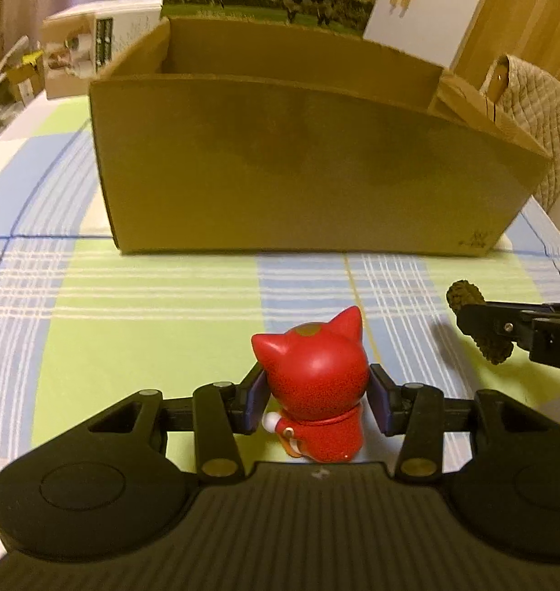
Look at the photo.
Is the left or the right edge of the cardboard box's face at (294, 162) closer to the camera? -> left
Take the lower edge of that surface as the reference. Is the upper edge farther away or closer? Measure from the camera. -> closer
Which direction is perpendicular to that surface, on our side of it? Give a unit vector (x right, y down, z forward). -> x=0.13, y=0.83, z=-0.55
